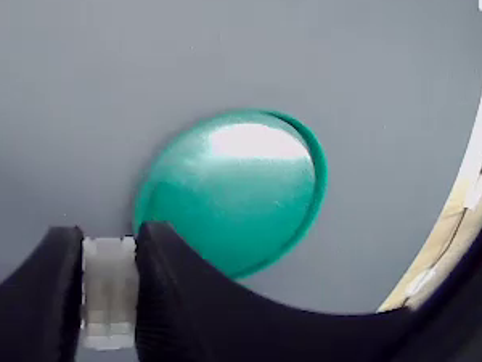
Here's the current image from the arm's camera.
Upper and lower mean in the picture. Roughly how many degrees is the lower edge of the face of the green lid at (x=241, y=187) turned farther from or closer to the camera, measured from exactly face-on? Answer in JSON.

{"direction": "farther", "degrees": 13}

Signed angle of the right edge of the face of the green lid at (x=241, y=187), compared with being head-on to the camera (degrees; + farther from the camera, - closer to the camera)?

17

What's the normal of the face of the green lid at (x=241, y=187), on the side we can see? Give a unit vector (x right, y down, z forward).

x=0.28, y=0.21, z=-0.94

